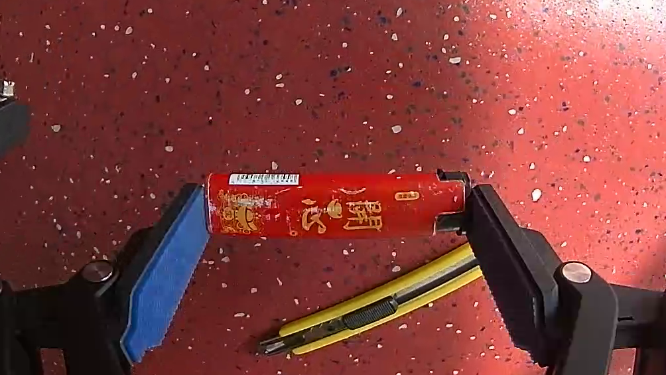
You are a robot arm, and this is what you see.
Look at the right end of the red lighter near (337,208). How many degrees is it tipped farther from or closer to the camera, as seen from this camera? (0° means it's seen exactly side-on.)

Farther from the camera by 1°

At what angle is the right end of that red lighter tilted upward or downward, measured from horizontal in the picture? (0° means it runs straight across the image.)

0°

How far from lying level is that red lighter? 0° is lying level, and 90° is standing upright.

5°

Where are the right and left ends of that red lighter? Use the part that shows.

(469,203) and (204,203)

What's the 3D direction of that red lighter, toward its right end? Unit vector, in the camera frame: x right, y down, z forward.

x=1.00, y=0.00, z=0.00

